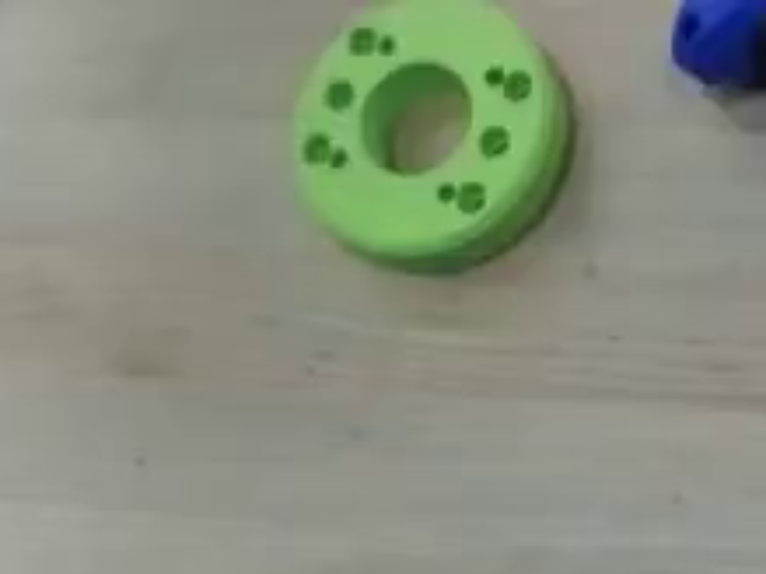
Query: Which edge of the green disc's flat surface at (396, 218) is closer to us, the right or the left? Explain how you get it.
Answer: Normal (right, down, forward): (-0.46, -0.34, -0.82)
Result: The right edge.
